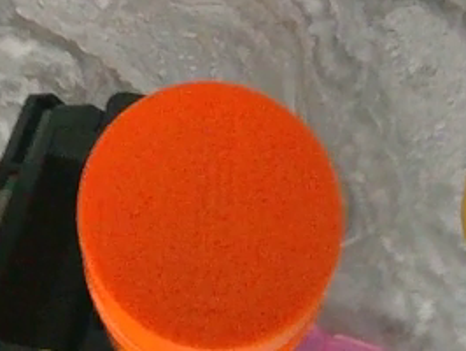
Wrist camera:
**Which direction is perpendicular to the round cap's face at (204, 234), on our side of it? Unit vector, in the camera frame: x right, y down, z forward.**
[0.00, -0.33, -0.94]

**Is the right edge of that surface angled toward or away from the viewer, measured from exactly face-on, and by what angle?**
2 degrees toward

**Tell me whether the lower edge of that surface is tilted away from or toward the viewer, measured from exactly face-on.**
toward

